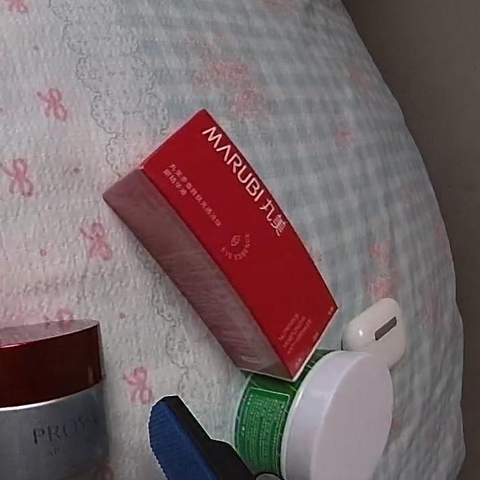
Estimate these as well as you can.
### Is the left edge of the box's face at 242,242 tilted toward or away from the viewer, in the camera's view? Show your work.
Normal (right, down, forward): (0.61, -0.13, -0.78)
Result: toward the viewer

